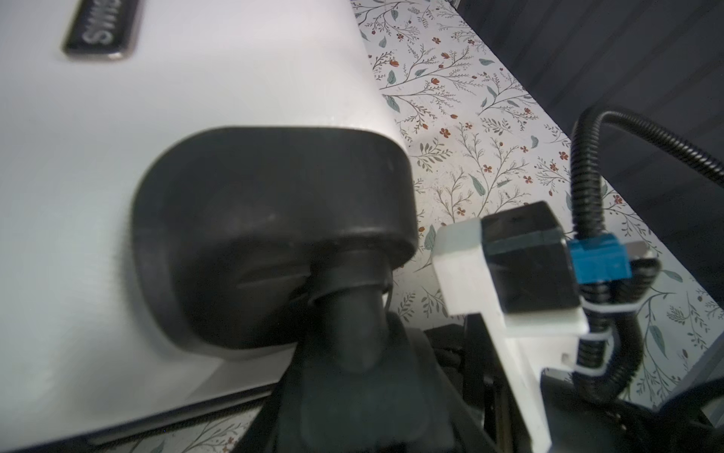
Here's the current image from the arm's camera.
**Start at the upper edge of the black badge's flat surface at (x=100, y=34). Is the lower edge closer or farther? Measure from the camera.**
closer

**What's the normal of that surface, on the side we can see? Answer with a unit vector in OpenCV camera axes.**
x=0.12, y=-0.44, z=-0.89

